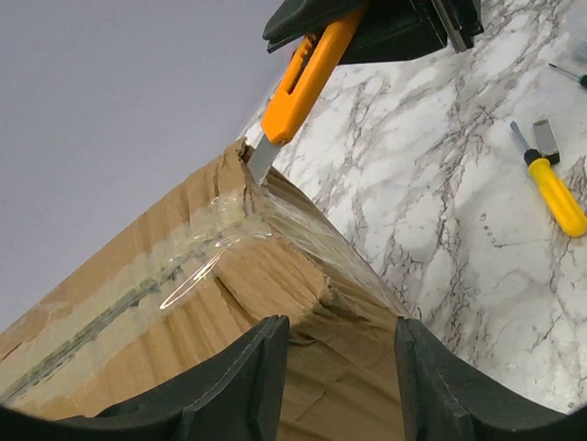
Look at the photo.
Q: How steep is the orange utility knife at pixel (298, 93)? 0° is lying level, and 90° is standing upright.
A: 13 degrees.
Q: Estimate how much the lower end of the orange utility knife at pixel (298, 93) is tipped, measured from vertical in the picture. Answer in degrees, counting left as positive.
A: 30
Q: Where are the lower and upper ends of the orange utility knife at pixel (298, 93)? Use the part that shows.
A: (249, 177) and (353, 0)
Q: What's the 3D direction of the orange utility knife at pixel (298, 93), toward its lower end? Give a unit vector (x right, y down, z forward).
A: (-0.51, 0.86, -0.01)
